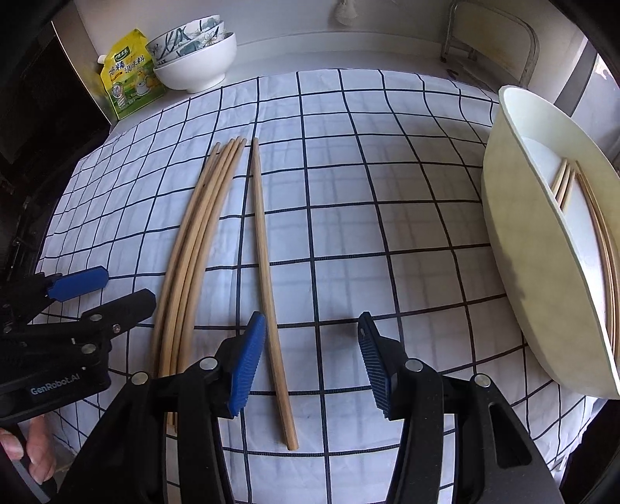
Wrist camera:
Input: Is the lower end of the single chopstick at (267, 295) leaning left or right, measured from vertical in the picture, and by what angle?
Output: 7° right
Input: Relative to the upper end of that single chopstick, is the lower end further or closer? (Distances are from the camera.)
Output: Closer
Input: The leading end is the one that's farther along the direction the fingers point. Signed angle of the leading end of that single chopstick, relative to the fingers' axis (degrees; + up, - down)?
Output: 52
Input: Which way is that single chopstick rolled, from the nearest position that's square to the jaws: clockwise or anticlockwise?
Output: Anticlockwise
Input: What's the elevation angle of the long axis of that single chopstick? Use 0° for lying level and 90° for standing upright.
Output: 0°
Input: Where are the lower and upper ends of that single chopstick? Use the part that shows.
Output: (293, 450) and (255, 137)
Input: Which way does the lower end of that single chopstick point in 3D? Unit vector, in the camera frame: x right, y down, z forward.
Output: (0.17, 0.89, -0.43)
